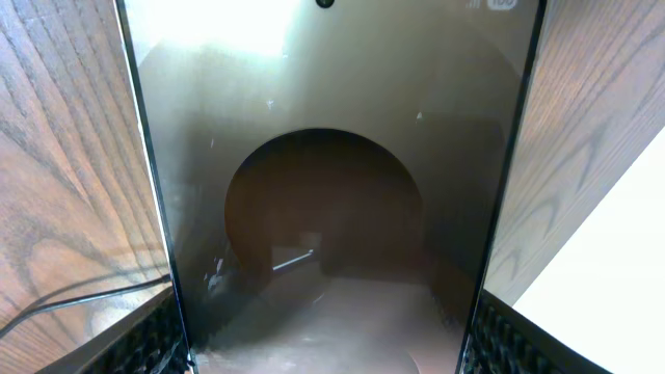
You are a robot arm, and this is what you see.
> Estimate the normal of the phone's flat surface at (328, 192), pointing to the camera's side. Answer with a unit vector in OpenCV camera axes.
x=-0.03, y=0.36, z=-0.93
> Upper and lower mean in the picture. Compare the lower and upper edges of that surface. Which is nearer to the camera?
upper
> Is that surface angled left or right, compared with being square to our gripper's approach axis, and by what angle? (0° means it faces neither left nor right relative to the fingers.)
1° left
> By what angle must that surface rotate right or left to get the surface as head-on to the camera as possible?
turn it 3° right
